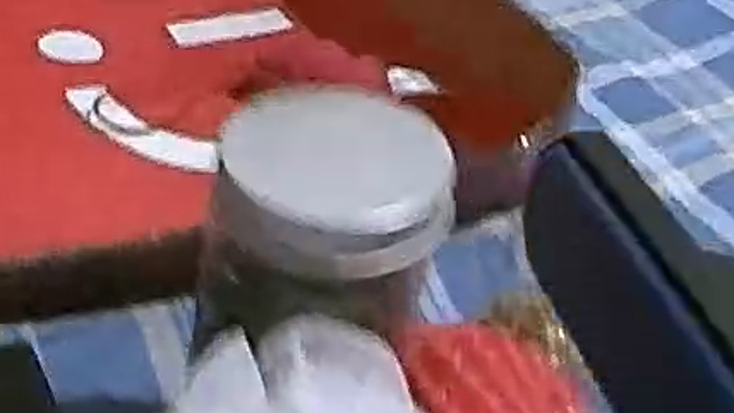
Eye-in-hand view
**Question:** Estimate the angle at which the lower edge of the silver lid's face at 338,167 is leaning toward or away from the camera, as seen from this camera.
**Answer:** Toward the camera by 54°.

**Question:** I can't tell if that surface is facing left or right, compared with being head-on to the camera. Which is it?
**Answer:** Right.

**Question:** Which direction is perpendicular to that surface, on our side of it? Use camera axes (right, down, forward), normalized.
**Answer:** x=0.13, y=-0.78, z=-0.62

